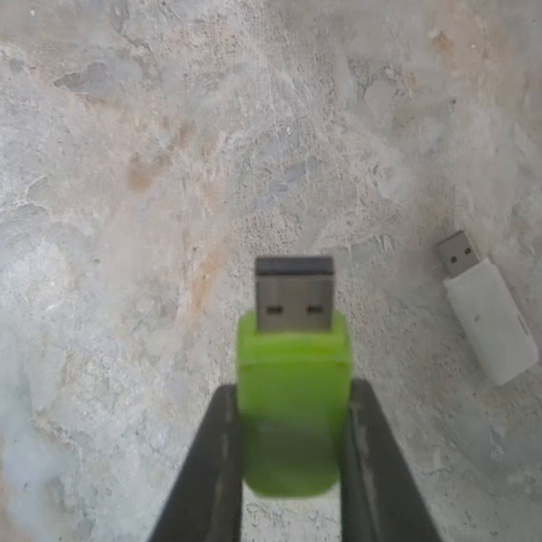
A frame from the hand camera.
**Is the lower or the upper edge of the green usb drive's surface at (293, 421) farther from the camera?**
Lower

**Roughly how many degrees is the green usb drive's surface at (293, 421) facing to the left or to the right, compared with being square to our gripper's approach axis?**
1 deg right

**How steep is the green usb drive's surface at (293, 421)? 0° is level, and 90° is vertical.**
22 deg

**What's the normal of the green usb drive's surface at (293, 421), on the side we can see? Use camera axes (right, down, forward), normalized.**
x=-0.02, y=0.51, z=-0.86

